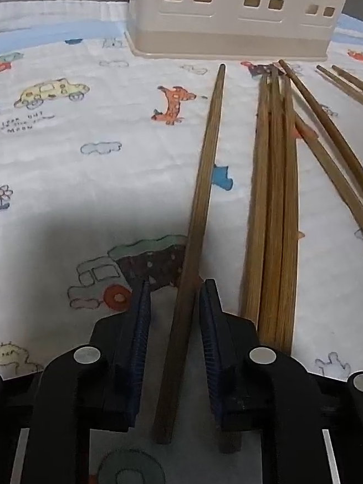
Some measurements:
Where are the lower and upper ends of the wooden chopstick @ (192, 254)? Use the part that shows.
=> (159, 443) and (220, 63)
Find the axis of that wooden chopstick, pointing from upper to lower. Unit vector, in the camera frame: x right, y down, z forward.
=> (-0.15, 0.83, -0.54)
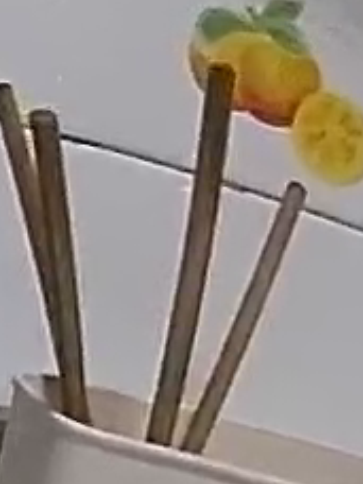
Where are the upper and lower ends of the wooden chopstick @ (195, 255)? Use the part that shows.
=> (222, 65) and (158, 444)
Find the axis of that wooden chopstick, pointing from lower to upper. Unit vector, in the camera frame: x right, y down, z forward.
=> (0.20, -0.91, -0.35)
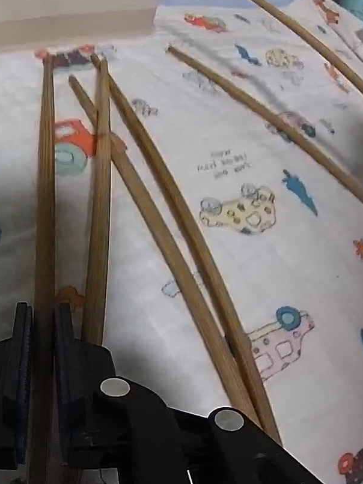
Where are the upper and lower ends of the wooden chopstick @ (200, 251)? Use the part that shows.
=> (98, 65) and (273, 446)
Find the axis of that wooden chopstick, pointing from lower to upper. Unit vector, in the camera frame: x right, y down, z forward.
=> (-0.41, -0.85, 0.32)
